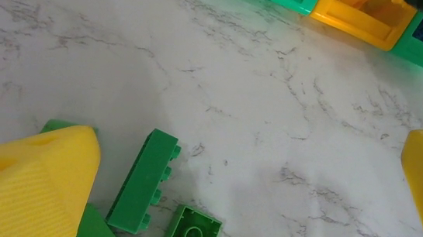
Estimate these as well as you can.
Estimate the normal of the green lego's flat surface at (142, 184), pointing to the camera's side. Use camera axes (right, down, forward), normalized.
(0.31, -0.21, -0.93)
